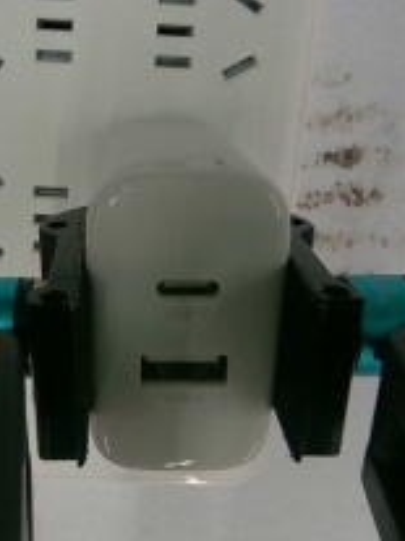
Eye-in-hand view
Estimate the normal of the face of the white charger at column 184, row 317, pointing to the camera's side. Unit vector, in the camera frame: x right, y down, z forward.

x=0.15, y=0.29, z=-0.95

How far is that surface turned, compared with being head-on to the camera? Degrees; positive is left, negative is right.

-8

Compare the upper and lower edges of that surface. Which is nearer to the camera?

The upper edge

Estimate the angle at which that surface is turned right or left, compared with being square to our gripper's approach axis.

0 deg

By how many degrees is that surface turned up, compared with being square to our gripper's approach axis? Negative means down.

6

